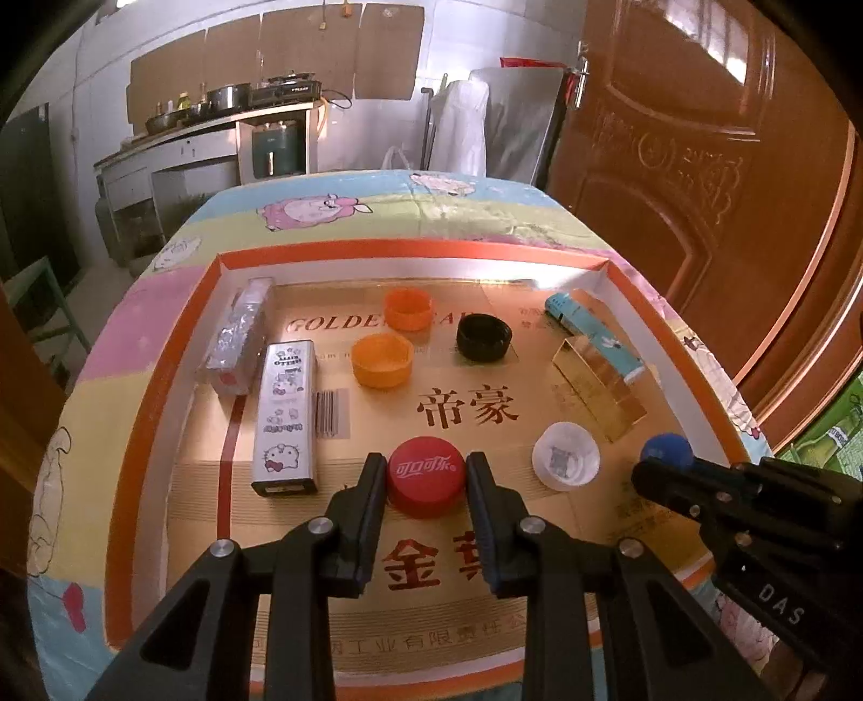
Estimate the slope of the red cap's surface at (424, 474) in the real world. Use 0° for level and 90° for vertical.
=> 4°
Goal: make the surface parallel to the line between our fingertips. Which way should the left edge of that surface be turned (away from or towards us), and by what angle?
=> turn it 1° away from us
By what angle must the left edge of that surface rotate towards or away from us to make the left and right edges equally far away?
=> turn it 1° away from us
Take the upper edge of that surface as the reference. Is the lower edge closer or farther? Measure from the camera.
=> closer
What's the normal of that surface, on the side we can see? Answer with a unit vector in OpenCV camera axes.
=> (0.03, -0.73, -0.69)
